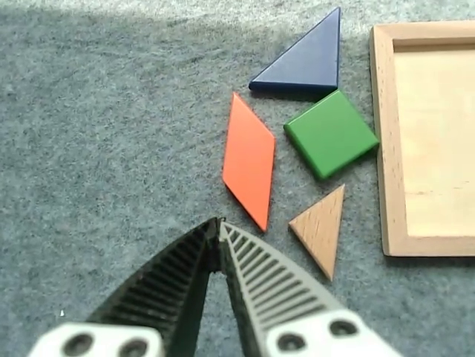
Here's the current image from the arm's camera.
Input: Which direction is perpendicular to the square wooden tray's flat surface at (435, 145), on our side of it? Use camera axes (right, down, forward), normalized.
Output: [-0.04, -0.14, -0.99]
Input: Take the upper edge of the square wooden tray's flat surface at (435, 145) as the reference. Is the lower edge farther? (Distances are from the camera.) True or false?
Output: False.
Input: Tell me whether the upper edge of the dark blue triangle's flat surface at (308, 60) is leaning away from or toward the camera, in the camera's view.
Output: Away from the camera.
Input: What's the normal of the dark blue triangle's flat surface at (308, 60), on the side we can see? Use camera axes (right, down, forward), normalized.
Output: [-0.07, -0.15, -0.99]
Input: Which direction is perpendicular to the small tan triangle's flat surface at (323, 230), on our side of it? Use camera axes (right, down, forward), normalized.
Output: [-0.07, -0.16, -0.99]
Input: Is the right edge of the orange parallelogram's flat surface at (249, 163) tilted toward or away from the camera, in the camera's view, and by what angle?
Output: Toward the camera by 3 degrees.
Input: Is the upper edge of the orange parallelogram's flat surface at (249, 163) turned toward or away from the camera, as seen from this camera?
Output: Away from the camera.
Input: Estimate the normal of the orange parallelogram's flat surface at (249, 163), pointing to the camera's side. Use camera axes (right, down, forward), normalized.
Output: [-0.09, -0.15, -0.98]
